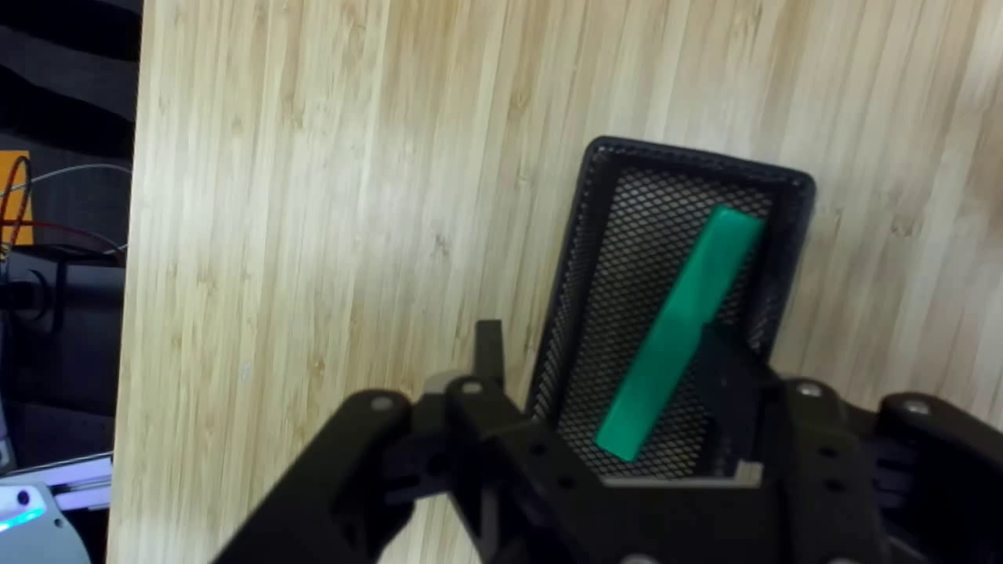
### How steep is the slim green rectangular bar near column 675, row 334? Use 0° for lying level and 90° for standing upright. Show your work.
Ends: upper column 741, row 212; lower column 611, row 453
Axis, lower to upper (right, down, forward): x=0.41, y=-0.89, z=-0.20
Up: x=-0.35, y=0.08, z=-0.93
Result: 2°

